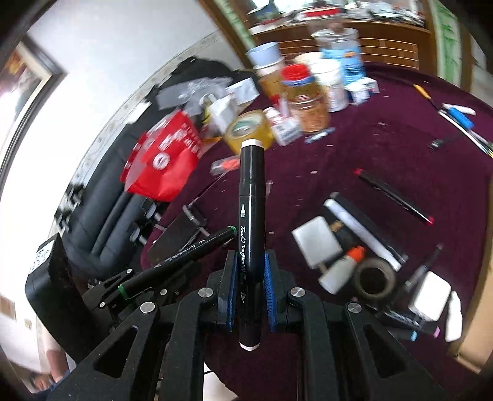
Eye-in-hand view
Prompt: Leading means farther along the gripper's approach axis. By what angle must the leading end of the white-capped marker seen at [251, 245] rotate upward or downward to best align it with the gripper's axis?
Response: turn it 68° down

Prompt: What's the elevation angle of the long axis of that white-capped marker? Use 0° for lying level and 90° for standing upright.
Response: 20°

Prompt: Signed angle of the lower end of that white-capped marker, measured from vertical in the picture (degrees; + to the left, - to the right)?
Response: 1

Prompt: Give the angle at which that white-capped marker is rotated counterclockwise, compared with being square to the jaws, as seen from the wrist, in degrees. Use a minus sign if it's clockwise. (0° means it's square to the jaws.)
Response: -1

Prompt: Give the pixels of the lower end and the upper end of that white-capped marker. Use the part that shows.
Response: [249, 350] and [252, 139]

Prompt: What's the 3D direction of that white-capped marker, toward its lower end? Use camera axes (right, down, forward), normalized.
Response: x=-0.01, y=0.99, z=-0.17

